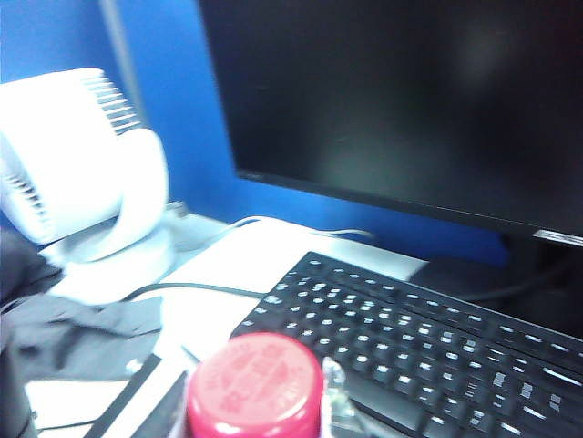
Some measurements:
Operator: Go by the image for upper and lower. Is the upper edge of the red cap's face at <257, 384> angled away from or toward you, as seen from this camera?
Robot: away
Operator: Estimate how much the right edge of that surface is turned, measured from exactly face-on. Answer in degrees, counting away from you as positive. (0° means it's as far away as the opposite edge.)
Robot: -4
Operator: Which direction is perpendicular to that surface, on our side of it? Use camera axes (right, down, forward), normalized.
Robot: x=0.00, y=-0.80, z=-0.61
